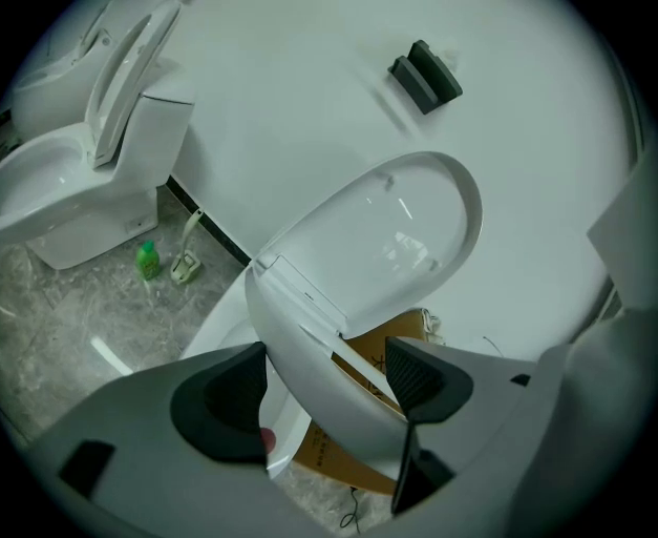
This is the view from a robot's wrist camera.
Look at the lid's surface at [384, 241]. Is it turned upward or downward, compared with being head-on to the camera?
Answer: Downward.
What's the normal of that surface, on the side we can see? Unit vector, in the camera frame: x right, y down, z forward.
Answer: (-0.07, 0.53, -0.85)
